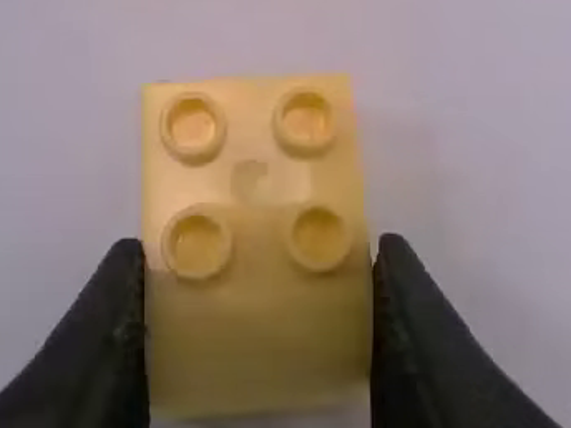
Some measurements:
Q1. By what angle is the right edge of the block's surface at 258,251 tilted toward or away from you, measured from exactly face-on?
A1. away by 1 degree

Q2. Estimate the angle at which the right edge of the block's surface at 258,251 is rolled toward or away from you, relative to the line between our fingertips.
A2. away by 2 degrees

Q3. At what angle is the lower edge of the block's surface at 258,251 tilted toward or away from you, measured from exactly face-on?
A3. away by 4 degrees

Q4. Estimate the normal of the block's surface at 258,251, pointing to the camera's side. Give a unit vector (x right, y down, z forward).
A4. (0.06, 0.01, -1.00)

